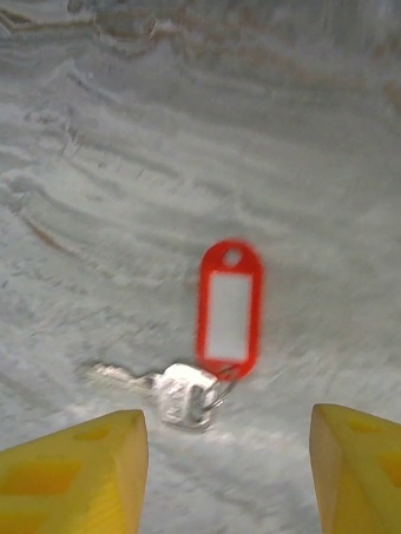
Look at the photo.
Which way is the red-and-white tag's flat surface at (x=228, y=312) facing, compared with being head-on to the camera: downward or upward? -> Downward.
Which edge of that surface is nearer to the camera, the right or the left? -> The right edge.
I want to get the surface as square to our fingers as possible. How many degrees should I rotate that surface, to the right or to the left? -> Turn it 10° to the right.
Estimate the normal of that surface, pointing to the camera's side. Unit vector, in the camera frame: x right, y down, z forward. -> (-0.22, 0.08, -0.97)
